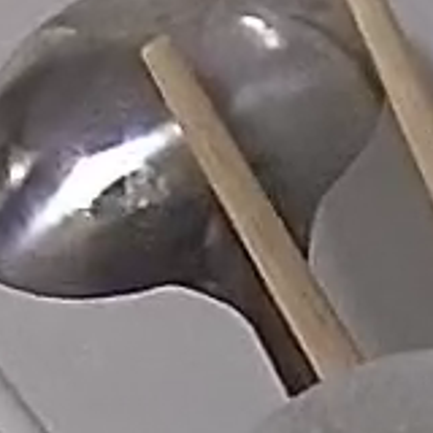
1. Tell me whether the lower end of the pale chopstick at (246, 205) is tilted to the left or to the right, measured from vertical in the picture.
Right.
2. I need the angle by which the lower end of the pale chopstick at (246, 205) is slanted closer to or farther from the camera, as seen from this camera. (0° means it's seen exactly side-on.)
Closer by 5°.
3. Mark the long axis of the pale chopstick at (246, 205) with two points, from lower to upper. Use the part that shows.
(343, 372) and (153, 38)
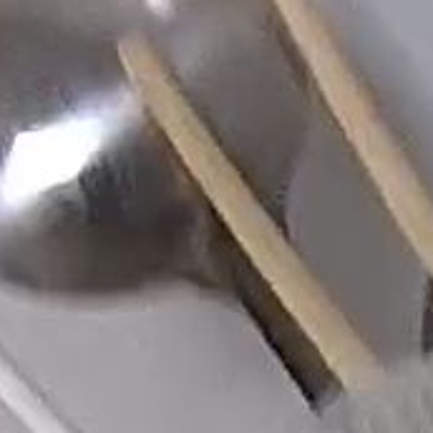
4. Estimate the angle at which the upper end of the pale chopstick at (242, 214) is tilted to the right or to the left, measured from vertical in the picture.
Left by 35°.
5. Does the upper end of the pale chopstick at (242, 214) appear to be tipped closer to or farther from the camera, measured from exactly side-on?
Closer.
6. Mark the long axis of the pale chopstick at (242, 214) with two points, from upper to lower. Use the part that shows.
(126, 38) and (368, 384)
